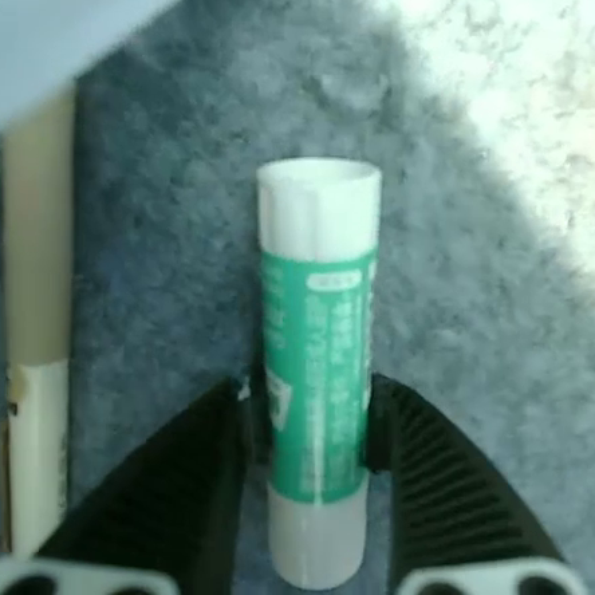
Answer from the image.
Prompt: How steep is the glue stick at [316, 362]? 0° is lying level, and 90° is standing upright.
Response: 2 degrees

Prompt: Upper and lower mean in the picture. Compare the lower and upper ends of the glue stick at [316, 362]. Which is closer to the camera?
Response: the upper end

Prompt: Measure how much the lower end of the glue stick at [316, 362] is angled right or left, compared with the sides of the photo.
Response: 0 degrees

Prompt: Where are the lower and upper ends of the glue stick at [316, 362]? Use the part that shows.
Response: [316, 589] and [316, 158]

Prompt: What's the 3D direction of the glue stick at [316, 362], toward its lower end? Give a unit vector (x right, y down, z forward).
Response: x=0.01, y=0.91, z=0.42

